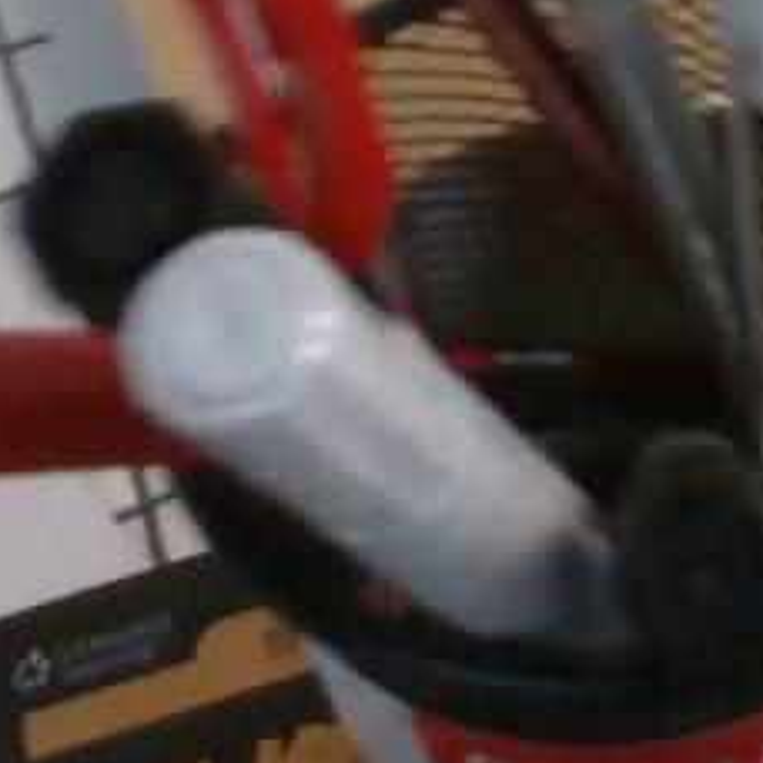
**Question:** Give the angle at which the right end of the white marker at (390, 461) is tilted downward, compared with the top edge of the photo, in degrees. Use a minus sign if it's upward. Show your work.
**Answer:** Ends: right (624, 644); left (148, 275)
Result: 38

